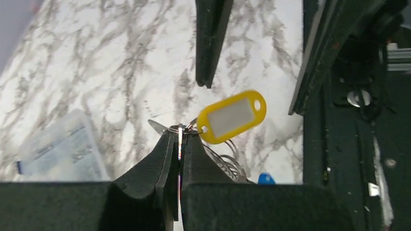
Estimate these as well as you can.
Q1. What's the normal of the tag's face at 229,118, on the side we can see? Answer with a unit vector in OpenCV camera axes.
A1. [0.45, -0.10, -0.89]

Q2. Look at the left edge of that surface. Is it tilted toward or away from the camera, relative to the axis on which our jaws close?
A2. toward

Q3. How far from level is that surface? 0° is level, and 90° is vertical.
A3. 44°

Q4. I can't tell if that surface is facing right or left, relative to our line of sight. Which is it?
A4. right

